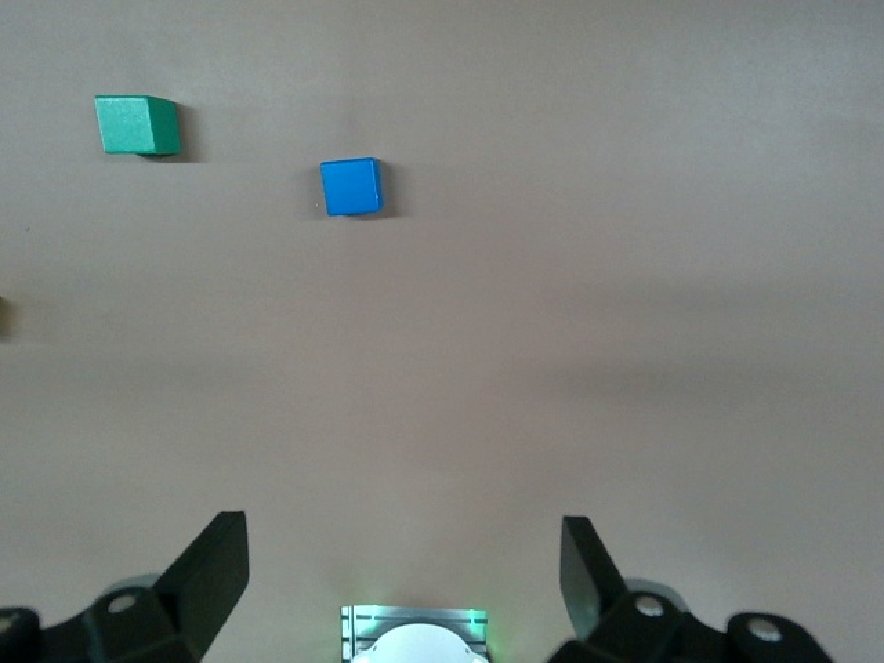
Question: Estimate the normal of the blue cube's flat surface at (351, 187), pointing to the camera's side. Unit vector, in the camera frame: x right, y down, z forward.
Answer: [-0.01, 0.33, -0.94]

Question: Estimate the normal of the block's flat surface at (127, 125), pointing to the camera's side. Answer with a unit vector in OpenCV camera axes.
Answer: [0.01, 0.29, -0.96]

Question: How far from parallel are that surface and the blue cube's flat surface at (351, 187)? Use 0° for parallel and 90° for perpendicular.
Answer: 3 deg

